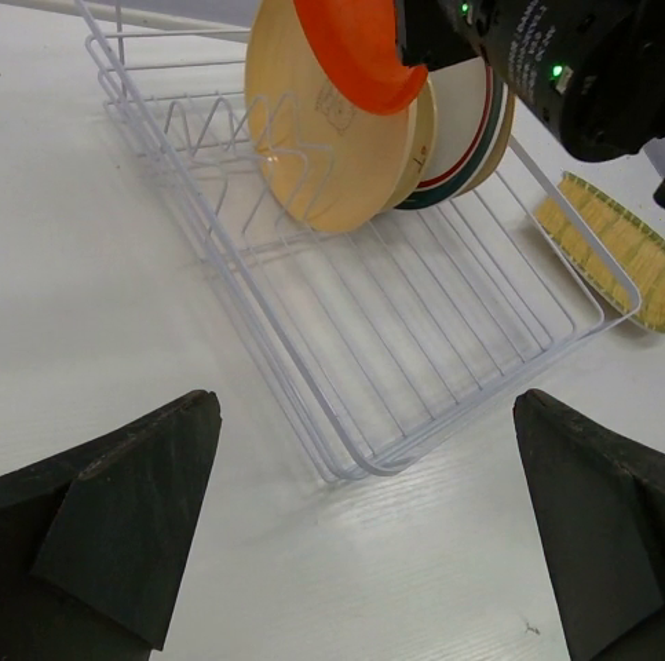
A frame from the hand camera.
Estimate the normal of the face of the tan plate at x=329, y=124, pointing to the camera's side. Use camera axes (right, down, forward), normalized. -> [-0.75, 0.26, -0.61]
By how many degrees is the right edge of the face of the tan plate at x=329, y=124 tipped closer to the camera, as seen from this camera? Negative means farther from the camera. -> 49
